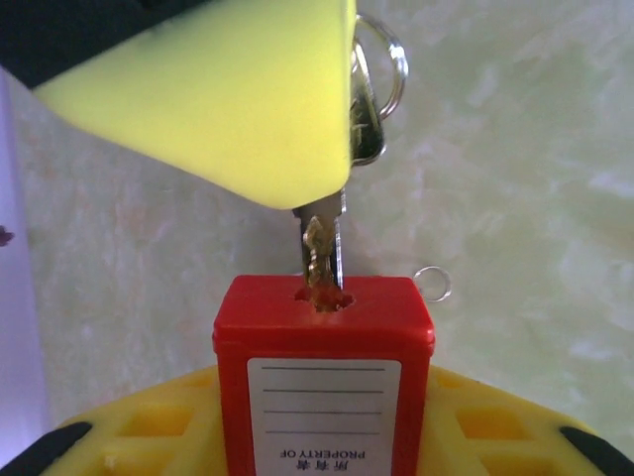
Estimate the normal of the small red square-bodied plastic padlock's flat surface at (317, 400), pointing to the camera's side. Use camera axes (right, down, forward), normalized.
(-0.03, 0.30, -0.95)
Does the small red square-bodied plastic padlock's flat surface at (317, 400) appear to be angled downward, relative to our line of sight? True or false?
True.
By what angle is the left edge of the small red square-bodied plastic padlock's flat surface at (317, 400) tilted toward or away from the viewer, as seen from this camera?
Away from the viewer by 2°.
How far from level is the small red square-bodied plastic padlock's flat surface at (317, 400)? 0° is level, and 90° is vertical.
35°.
